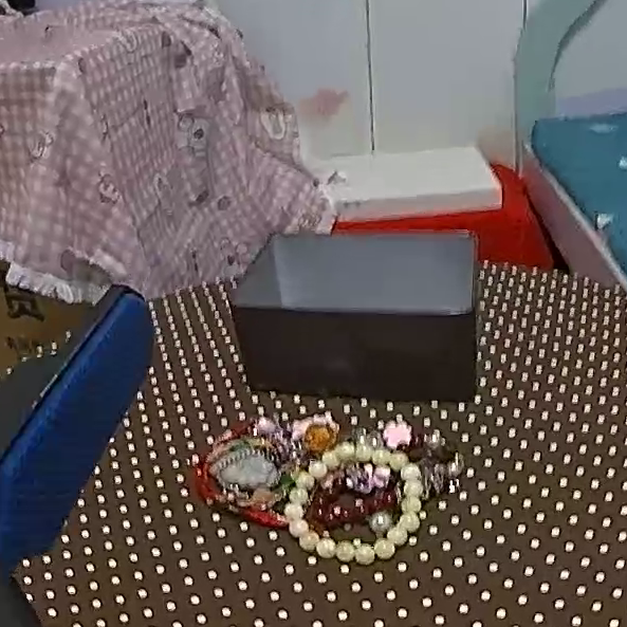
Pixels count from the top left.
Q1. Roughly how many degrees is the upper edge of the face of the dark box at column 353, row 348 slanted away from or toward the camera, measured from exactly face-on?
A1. 39° toward.

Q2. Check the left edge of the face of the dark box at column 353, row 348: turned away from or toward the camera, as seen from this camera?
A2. Away.

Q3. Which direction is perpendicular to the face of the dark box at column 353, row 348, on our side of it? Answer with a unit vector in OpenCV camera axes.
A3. (-0.23, 0.57, -0.79)

